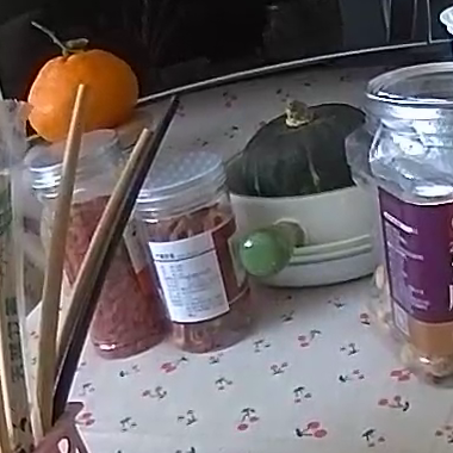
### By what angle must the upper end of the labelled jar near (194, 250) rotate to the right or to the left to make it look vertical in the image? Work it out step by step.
Ends: upper (172, 152); lower (218, 349)
Result: turn it 13 deg to the right

